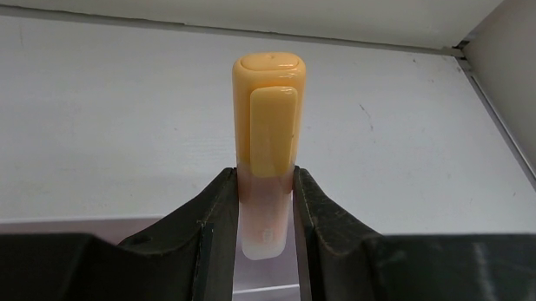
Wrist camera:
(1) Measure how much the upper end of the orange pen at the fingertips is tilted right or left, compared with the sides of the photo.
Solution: Right by 2°
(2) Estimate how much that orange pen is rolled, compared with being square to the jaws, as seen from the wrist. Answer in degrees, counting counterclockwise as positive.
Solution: -4
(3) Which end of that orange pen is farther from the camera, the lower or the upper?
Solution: Lower
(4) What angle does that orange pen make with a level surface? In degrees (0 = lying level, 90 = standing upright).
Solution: 68°
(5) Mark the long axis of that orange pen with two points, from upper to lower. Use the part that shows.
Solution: x=268, y=52 and x=261, y=259
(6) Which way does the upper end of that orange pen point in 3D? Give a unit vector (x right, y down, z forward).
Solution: (0.03, -0.70, -0.72)
